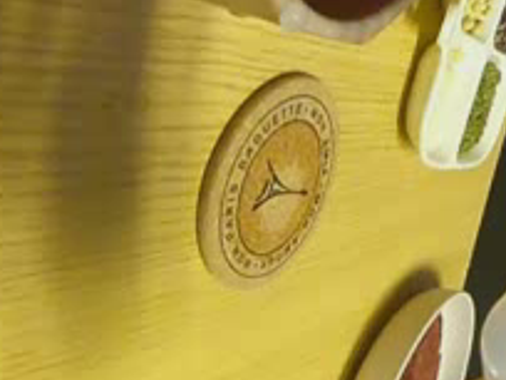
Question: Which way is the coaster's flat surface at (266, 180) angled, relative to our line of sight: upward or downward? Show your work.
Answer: Normal (right, down, forward): x=0.78, y=0.28, z=-0.56
Result: Downward

